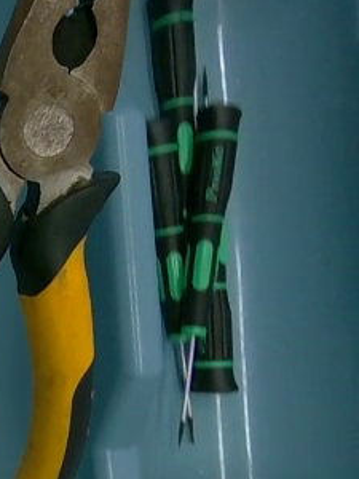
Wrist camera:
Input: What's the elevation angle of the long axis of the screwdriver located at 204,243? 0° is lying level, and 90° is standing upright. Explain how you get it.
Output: Ends: lower 189,372; upper 220,104
Axis, upper to lower (right, down, forward): [-0.06, 1.00, -0.03]
Up: [0.56, -0.12, -0.82]
Result: 7 deg
